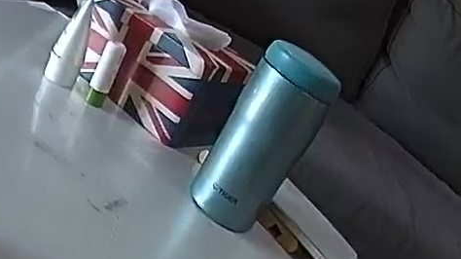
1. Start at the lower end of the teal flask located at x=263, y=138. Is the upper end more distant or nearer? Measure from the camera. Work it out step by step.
Ends: upper x=310, y=54; lower x=212, y=221
Axis, lower to upper (right, down, forward): x=0.49, y=-0.82, z=-0.31
Result: Nearer
